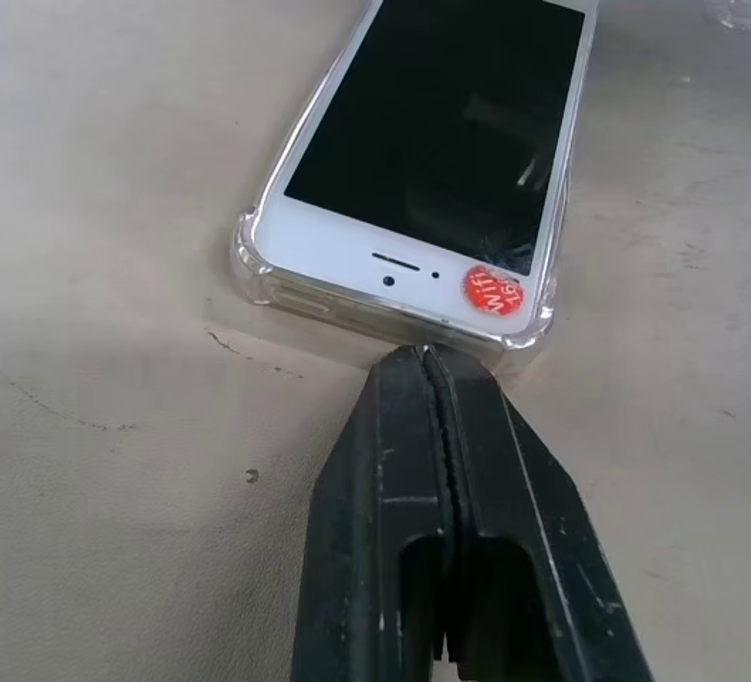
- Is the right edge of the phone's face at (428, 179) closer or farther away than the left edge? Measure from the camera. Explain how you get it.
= Normal (right, down, forward): (0.13, -0.45, -0.88)
Result: farther away
